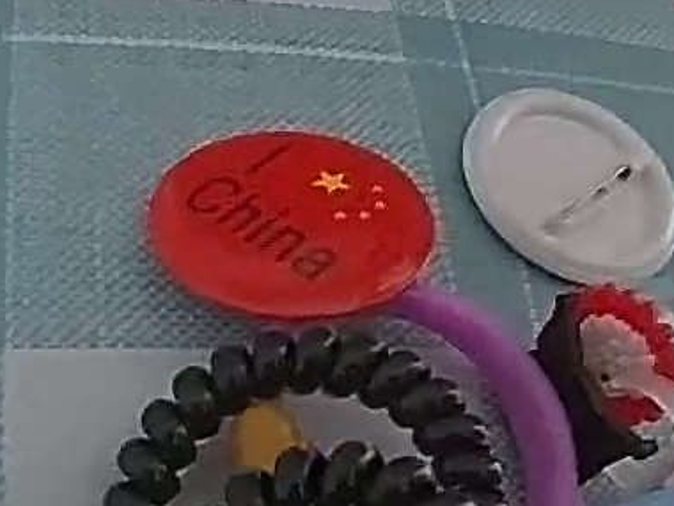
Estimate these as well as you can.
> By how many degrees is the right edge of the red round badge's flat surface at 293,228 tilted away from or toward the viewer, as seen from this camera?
Away by 8°
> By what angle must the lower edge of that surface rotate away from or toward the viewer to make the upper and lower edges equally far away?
Turn it away from the viewer by 42°
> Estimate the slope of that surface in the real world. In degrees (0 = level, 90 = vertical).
10°
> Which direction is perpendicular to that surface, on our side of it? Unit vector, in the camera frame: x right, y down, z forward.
x=0.14, y=-0.65, z=-0.75
